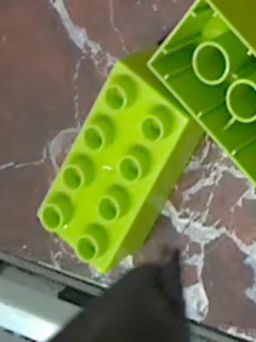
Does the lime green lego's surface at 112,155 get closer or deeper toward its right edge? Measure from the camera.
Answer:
Closer.
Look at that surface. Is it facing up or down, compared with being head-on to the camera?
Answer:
Down.
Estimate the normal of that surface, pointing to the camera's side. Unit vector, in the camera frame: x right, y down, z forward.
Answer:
(-0.59, 0.37, -0.72)
